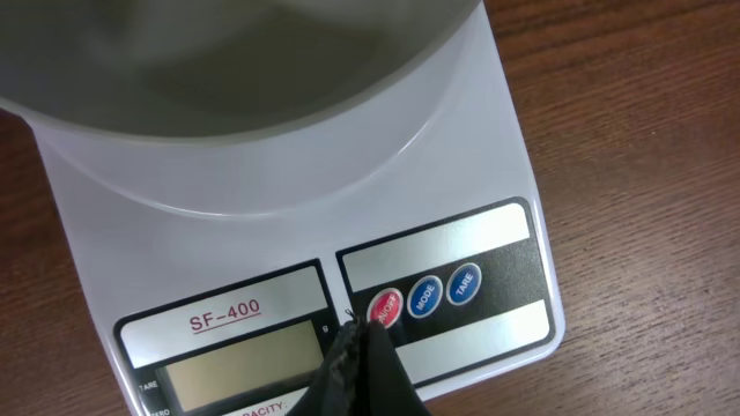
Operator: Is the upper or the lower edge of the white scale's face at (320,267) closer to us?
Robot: Upper
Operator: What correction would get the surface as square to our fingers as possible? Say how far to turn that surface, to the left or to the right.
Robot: Turn it left by 7°
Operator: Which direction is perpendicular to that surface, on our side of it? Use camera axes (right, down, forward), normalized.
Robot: (0.11, 0.07, -0.99)
